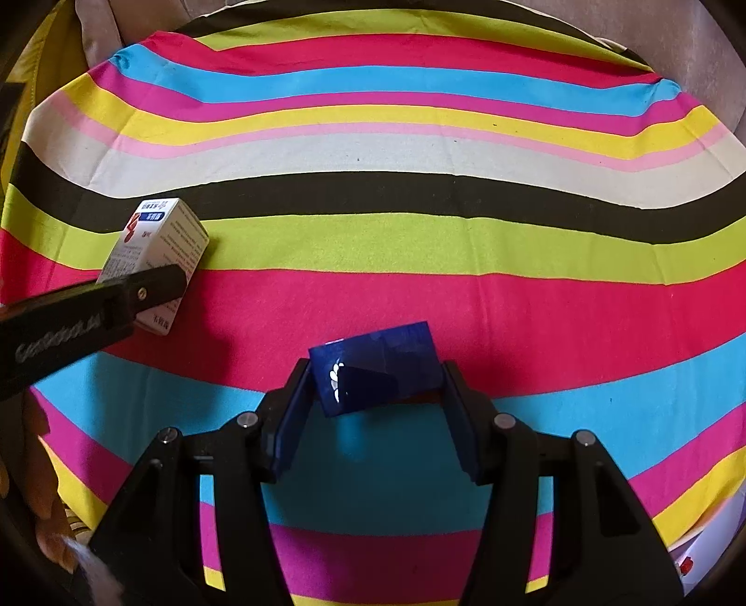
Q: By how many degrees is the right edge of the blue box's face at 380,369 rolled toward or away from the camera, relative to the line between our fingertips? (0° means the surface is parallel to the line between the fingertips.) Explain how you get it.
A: Normal (right, down, forward): (0.04, -0.27, -0.96)
Line between the fingertips: (1.00, 0.00, -0.01)
Result: 3 deg away
